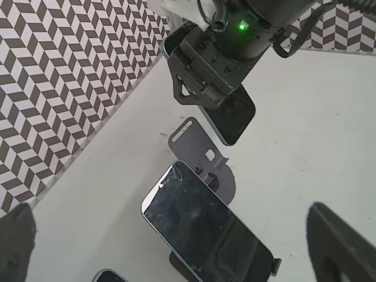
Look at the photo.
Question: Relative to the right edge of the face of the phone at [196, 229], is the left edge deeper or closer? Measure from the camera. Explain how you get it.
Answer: Normal (right, down, forward): x=0.33, y=-0.18, z=-0.93
Result: closer

